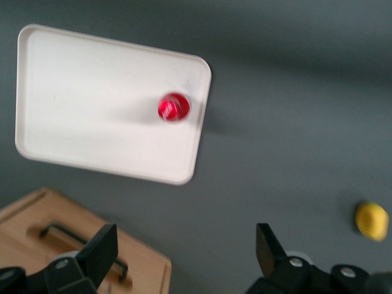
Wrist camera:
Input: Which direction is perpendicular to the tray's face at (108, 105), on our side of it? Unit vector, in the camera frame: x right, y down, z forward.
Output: x=0.01, y=0.21, z=-0.98
